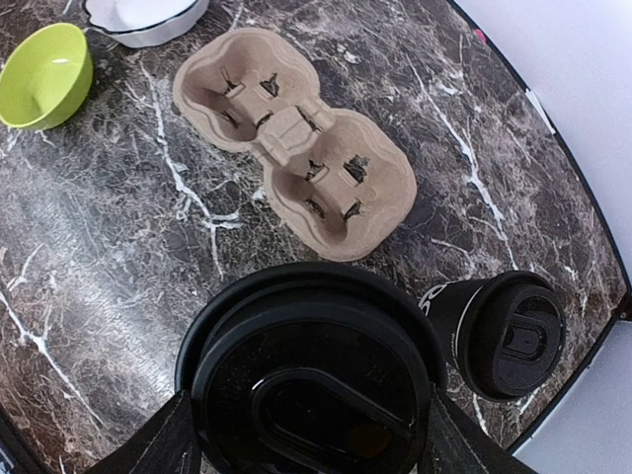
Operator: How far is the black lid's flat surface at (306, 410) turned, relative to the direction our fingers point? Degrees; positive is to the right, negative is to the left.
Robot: 4
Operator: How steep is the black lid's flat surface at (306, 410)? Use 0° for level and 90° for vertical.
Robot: 6 deg
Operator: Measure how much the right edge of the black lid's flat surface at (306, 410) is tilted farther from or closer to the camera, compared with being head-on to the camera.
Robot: farther from the camera by 3 deg
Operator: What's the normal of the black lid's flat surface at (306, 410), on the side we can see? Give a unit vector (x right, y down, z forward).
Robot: x=0.08, y=0.02, z=-1.00
